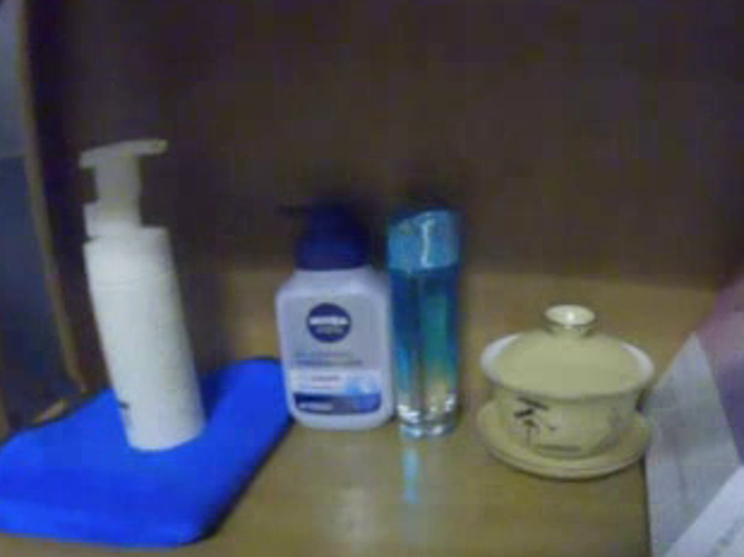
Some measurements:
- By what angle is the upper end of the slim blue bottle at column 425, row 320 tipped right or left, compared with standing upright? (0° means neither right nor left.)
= 1° right
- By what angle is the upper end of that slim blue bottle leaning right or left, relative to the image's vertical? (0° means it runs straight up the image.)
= 0°
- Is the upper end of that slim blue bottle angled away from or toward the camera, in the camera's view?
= Toward the camera
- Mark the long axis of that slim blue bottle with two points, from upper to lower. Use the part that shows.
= column 425, row 205 and column 426, row 435
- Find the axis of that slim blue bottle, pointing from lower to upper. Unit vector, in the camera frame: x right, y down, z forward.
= [-0.04, -0.92, -0.38]
